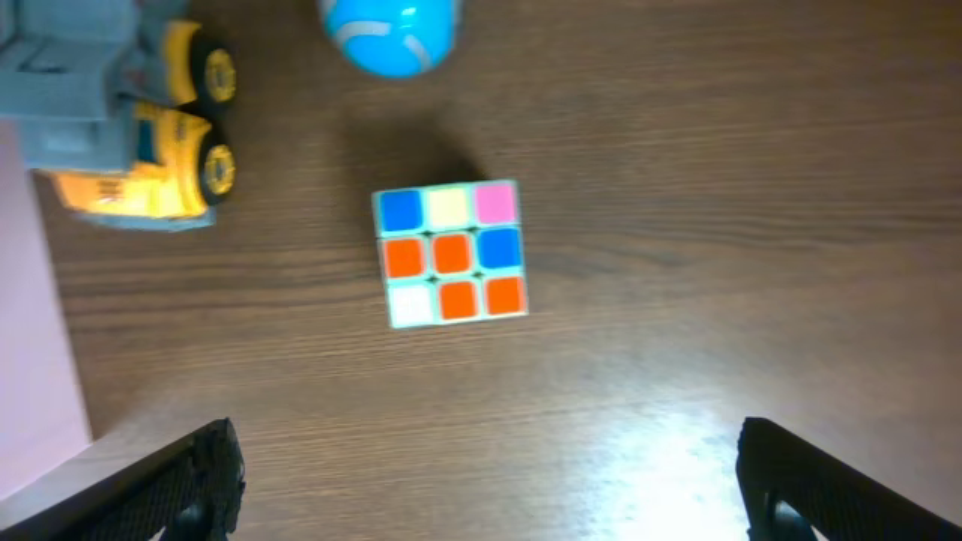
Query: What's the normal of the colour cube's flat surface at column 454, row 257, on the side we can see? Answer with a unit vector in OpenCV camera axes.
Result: (0.07, 0.09, -0.99)
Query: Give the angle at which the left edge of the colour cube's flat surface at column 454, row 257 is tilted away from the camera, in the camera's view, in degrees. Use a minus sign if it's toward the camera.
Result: -1
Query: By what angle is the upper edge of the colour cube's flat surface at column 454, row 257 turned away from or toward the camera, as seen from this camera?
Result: 4 deg toward.
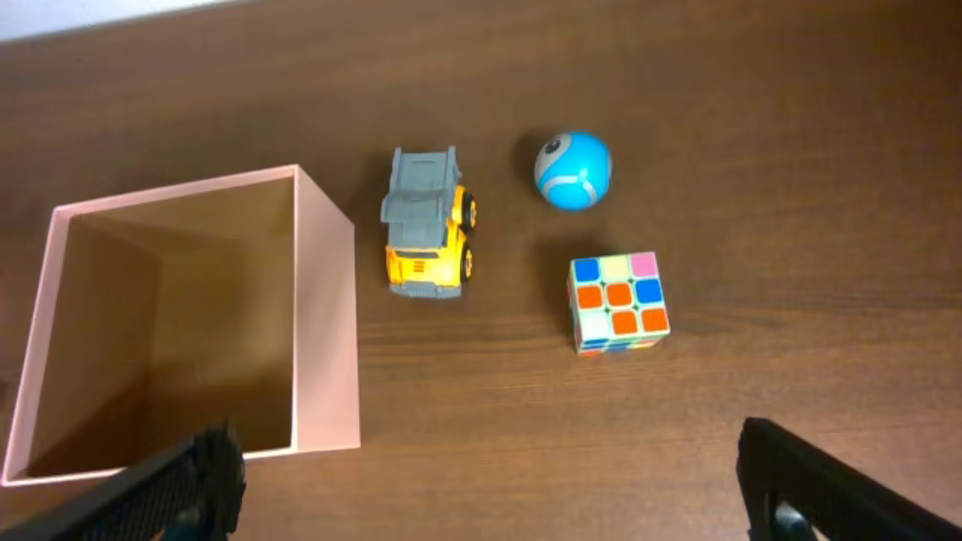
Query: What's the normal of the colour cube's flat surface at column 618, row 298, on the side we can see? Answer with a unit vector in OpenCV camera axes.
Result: (-0.12, -0.31, -0.94)
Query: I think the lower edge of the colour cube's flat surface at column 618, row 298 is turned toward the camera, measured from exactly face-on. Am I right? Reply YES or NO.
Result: YES
